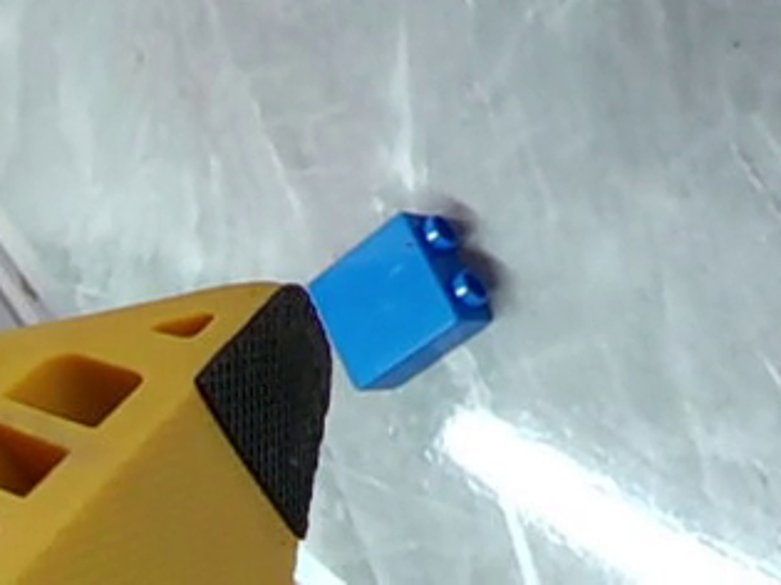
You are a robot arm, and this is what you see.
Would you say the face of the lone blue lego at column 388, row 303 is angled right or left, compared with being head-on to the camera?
Left.
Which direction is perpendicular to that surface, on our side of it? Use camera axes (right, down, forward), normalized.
(-0.60, -0.01, -0.80)
